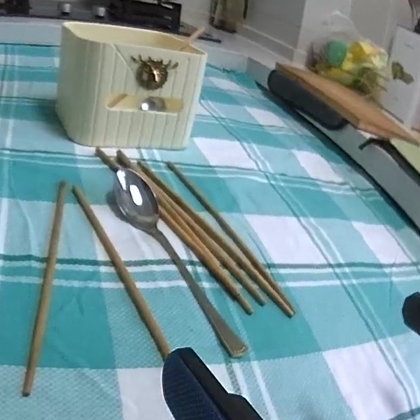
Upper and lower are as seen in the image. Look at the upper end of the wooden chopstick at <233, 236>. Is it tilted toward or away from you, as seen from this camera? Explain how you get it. Ends: upper <167, 161>; lower <293, 315>
Axis, lower to upper (right, down, forward): x=-0.53, y=-0.58, z=0.62
Result: Away from me
